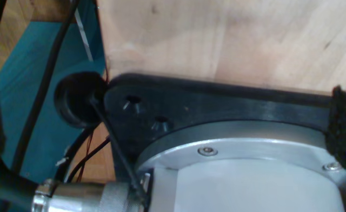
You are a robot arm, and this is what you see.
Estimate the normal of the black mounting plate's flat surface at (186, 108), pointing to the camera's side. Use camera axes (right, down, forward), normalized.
x=-0.11, y=0.78, z=-0.62
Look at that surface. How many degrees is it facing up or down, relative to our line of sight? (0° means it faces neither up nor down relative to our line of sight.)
52° down.
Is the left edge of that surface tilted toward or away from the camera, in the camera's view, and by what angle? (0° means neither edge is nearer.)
8° away.
